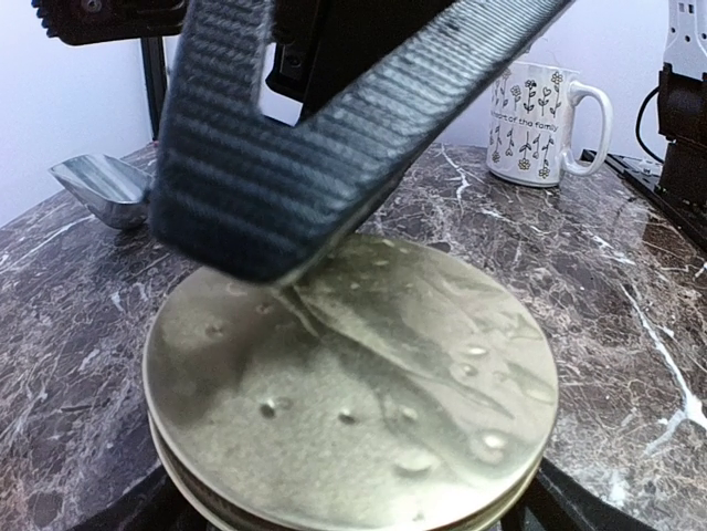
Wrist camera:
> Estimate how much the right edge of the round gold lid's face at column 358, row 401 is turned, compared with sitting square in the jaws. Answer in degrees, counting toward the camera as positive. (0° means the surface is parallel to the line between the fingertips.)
-4
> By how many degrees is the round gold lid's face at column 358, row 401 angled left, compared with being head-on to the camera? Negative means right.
-5
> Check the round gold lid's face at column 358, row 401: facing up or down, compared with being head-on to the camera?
Up.
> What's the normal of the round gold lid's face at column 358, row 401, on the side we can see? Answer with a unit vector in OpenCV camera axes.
[0.06, -0.83, -0.56]
